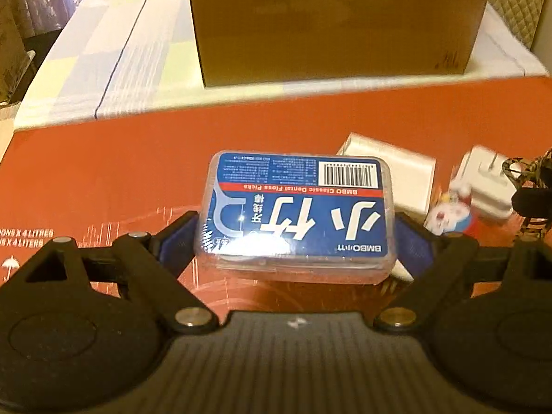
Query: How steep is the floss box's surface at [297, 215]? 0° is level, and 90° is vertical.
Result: 7°
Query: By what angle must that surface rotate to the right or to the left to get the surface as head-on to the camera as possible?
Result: 0°
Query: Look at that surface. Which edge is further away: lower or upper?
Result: upper
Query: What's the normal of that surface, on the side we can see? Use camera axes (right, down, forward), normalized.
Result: (-0.05, -0.42, -0.91)
